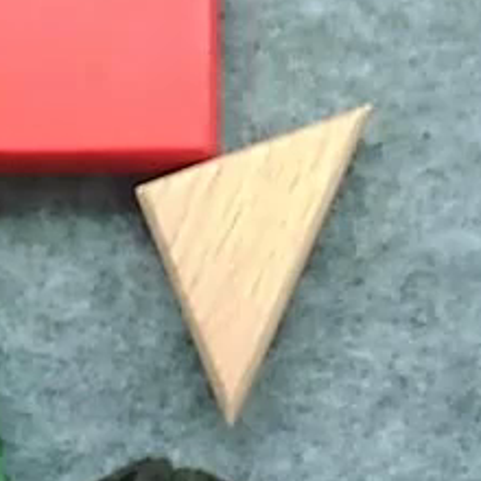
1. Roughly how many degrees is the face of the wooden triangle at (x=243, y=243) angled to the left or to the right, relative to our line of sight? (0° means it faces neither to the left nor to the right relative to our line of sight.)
0°
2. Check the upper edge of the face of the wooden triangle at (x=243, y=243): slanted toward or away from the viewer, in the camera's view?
away
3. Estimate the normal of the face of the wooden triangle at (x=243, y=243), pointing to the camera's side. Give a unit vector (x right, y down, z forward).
x=0.00, y=-0.21, z=-0.98
